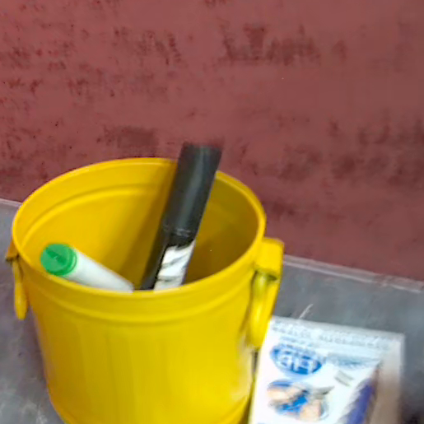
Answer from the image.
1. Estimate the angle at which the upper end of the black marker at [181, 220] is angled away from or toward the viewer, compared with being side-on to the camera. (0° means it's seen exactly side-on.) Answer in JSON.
{"direction": "toward", "degrees": 7}
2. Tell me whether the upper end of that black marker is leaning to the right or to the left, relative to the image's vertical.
Right.
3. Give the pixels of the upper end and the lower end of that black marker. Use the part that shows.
[204, 144] and [159, 293]
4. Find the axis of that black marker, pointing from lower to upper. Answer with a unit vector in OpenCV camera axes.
x=0.25, y=-0.96, z=-0.10
